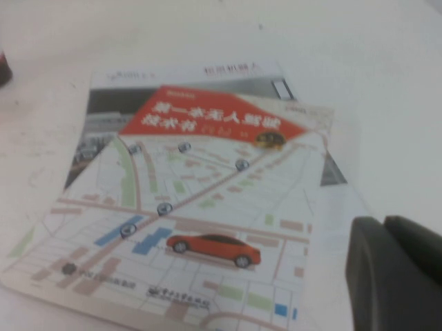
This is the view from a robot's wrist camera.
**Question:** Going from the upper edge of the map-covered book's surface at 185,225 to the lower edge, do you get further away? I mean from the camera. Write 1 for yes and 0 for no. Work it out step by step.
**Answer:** Normal (right, down, forward): (-0.01, -0.78, -0.63)
Result: 0

